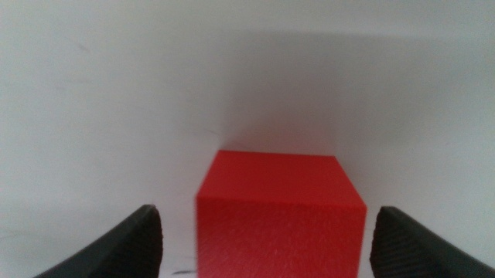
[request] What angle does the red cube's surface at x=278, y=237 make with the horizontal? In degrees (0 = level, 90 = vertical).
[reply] 1 degree
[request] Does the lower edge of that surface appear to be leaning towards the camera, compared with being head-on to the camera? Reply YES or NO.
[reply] NO
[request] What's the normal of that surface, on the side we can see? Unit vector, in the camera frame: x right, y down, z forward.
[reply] x=-0.04, y=0.22, z=-0.97
